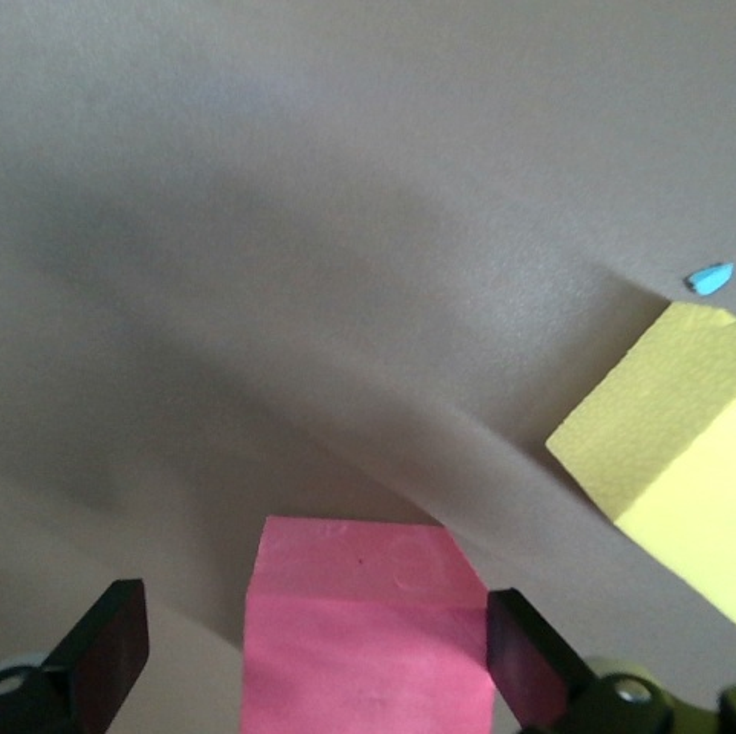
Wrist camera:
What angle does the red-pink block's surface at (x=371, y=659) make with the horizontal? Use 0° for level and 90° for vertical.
12°

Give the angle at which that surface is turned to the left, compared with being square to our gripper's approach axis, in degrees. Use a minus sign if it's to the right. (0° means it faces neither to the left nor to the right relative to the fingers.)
0

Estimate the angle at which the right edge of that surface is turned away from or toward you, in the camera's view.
2° away from me

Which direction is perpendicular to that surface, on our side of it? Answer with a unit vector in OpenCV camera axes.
(0.03, -0.04, -1.00)

